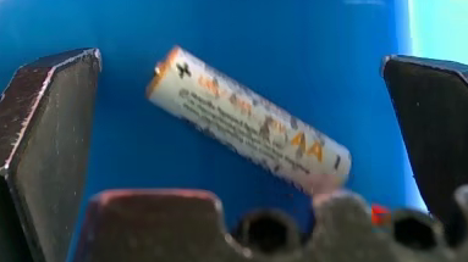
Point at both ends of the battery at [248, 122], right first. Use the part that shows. [346, 181] and [155, 66]
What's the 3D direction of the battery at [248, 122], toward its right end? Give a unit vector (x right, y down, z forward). x=0.81, y=0.48, z=0.34
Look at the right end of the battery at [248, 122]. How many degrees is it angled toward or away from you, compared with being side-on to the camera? Away from me by 22°.
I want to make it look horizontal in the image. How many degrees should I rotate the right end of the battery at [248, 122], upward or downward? Turn it upward by 31°.
